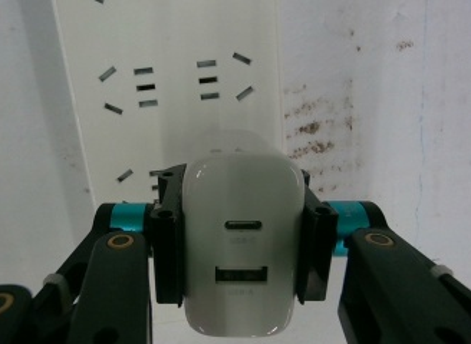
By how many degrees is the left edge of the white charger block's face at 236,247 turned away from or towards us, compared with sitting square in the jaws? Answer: Away by 1 deg
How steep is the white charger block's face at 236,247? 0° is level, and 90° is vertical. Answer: 3 deg
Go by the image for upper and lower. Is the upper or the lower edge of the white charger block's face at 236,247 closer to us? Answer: Upper
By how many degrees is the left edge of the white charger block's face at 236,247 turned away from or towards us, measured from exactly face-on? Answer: Towards by 7 deg
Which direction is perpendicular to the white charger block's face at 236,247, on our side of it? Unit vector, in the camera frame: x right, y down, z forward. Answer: [0.11, 0.23, -0.97]
